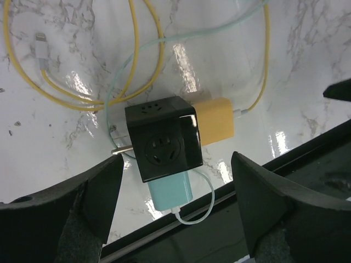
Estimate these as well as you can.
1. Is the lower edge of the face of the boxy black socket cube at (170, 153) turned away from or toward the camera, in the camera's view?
away from the camera
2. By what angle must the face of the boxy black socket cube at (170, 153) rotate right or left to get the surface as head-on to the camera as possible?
turn it left by 14 degrees
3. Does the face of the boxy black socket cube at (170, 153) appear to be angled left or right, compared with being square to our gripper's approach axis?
right
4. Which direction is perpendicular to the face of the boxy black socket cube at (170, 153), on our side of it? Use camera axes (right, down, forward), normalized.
[0.24, 0.32, -0.92]
